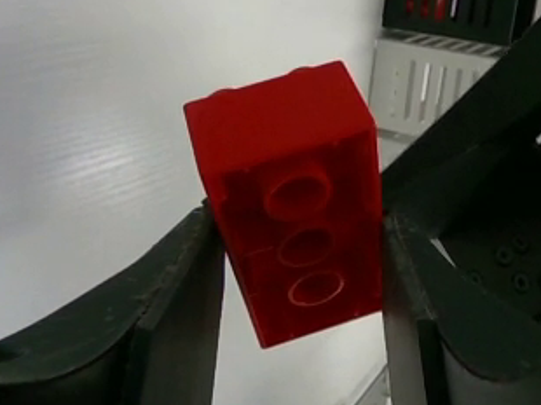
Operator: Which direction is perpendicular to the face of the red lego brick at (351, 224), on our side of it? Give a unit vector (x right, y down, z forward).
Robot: x=0.23, y=0.67, z=-0.70
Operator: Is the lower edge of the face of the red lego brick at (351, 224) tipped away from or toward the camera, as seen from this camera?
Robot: Away from the camera.
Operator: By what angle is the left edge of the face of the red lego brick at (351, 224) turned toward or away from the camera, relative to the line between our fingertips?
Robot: Toward the camera by 17 degrees.
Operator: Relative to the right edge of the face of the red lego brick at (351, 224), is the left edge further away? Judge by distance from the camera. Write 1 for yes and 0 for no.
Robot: 0
